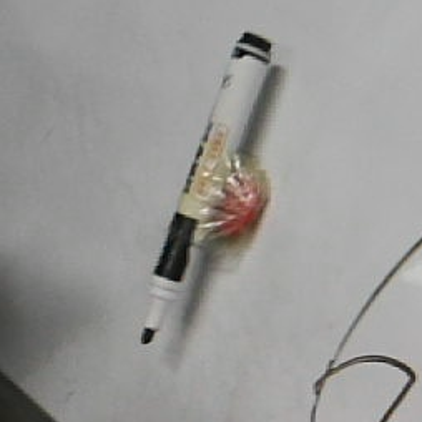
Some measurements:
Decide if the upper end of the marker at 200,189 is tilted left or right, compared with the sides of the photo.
right
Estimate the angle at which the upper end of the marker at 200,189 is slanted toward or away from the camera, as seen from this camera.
toward the camera by 6°
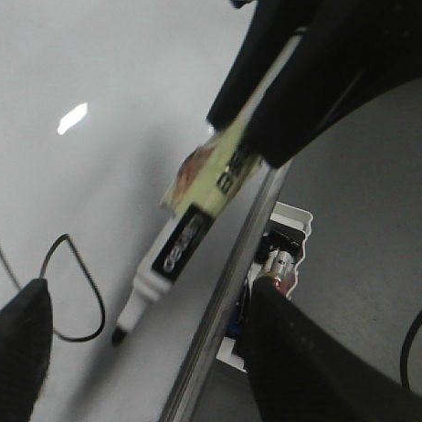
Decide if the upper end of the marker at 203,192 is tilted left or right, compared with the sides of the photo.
right
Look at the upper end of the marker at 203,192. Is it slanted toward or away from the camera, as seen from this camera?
away from the camera
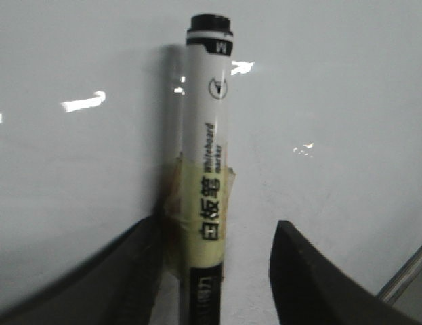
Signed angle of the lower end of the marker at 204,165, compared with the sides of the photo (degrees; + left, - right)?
1
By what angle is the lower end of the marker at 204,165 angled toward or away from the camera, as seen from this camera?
away from the camera by 9°
